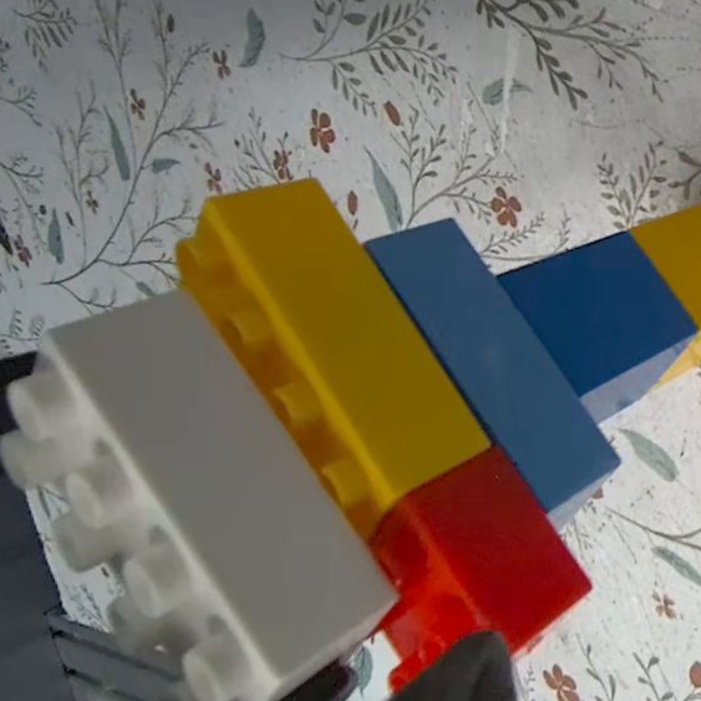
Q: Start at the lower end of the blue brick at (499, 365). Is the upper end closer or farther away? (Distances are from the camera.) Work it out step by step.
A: Ends: upper (404, 222); lower (590, 502)
Axis, lower to upper (right, down, forward): x=-0.50, y=-0.82, z=0.29
Result: farther away
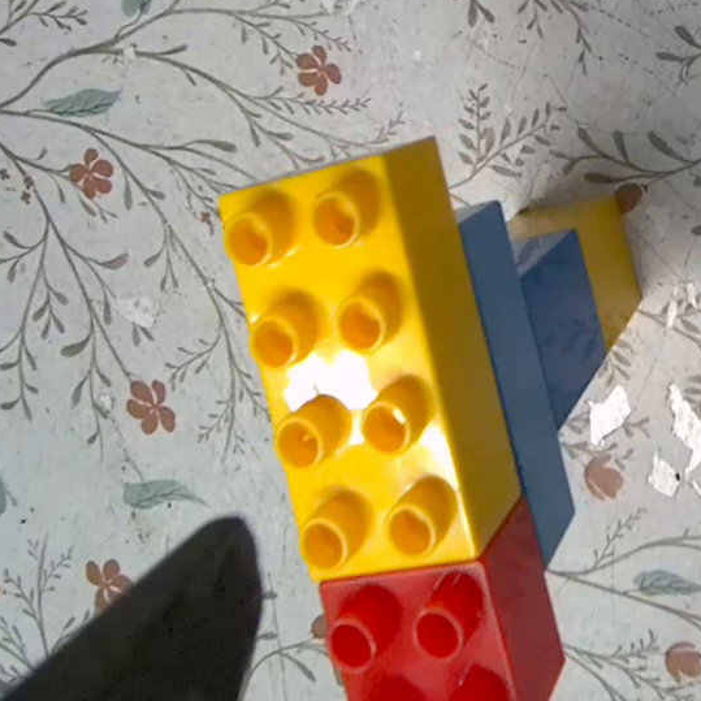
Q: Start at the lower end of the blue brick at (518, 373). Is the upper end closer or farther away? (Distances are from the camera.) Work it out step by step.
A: Ends: upper (477, 204); lower (562, 556)
Axis, lower to upper (right, down, forward): x=-0.29, y=-0.93, z=-0.21
Result: closer
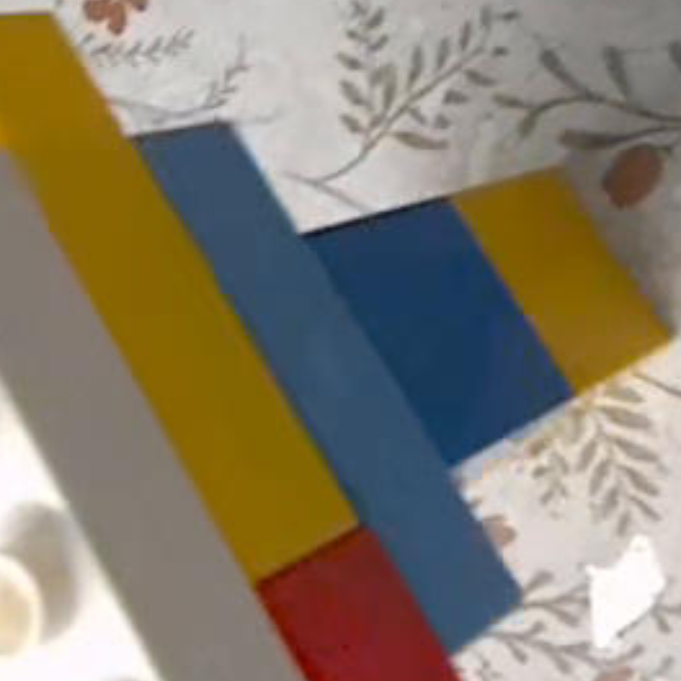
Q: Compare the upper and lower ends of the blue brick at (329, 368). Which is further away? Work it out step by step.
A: Ends: upper (172, 116); lower (489, 626)
Axis, lower to upper (right, down, forward): x=-0.55, y=-0.82, z=-0.15
Result: lower
